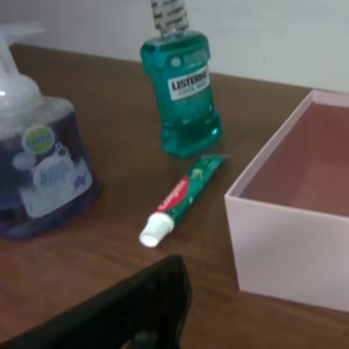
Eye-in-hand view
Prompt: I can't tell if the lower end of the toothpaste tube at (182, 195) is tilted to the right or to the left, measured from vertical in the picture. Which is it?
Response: Left.

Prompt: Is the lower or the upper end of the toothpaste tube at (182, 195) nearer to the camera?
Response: Lower.

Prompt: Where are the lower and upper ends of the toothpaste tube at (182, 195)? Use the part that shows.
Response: (144, 245) and (216, 150)

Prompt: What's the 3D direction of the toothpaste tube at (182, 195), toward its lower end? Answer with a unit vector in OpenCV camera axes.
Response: x=-0.41, y=0.53, z=-0.74

